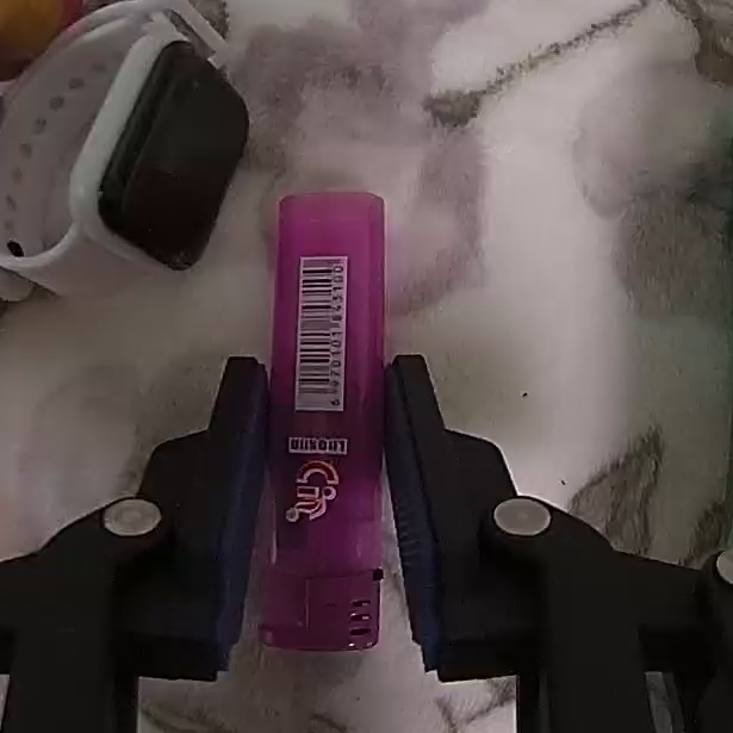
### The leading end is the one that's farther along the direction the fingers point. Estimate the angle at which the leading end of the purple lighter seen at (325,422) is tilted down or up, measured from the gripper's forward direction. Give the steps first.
Ends: upper (328,192); lower (322,650)
Axis, lower to upper (right, down, forward): (0.00, -1.00, 0.04)
Fingers: (-0.06, -0.48, 0.87)
Result: 59 deg up

